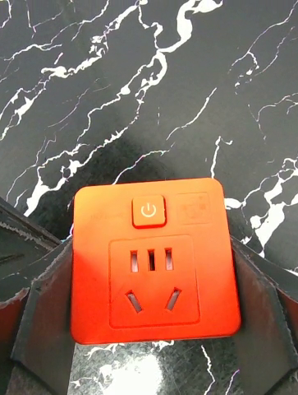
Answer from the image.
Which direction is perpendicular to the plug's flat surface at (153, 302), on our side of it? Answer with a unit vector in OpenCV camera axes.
x=-0.07, y=-0.37, z=-0.93
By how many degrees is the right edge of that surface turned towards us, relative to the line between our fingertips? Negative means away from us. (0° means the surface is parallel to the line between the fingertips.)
2
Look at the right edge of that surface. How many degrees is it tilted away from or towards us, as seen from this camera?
3 deg towards
